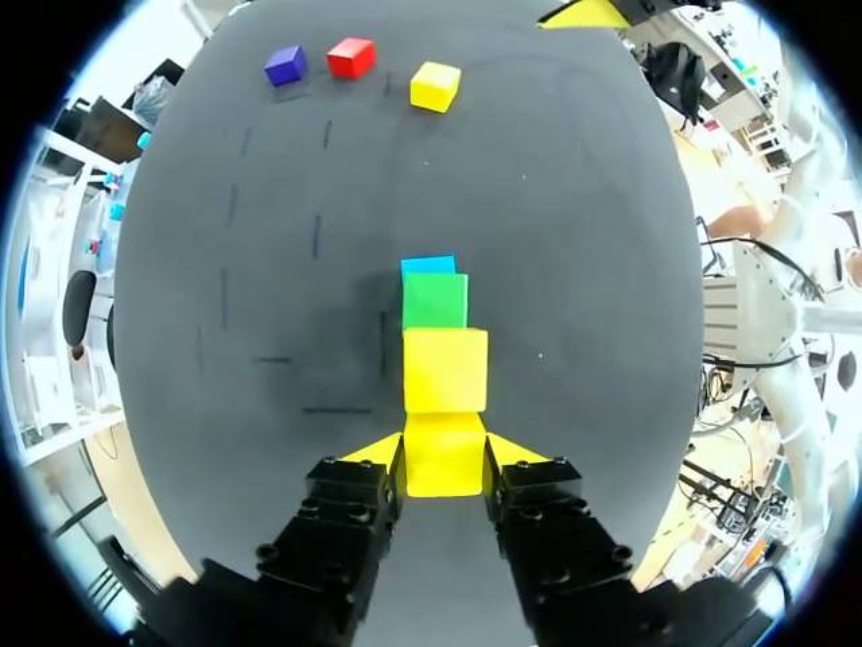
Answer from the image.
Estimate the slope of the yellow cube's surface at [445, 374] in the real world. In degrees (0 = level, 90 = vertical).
4 degrees.

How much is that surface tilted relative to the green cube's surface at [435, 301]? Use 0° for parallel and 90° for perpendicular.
4 degrees.

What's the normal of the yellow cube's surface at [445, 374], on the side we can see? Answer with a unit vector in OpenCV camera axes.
[-0.01, 0.06, -1.00]

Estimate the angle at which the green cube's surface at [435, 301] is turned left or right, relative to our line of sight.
Right by 3 degrees.

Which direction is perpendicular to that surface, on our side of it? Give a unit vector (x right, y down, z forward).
[0.04, 0.02, -1.00]

